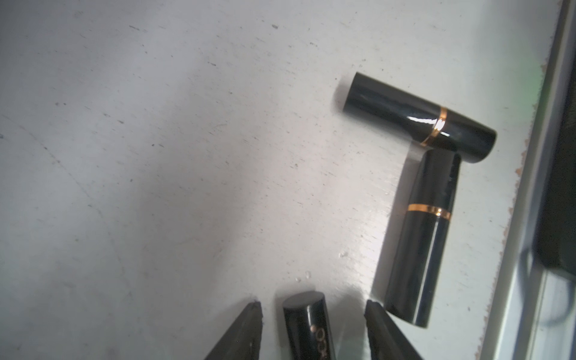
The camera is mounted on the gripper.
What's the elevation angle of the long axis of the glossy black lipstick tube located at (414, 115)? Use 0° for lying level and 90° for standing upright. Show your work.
Ends: right (490, 151); left (350, 86)
Axis, left to right (right, down, forward): [0.90, 0.41, -0.14]
Up: [-0.01, -0.23, -0.97]
Result: 2 degrees
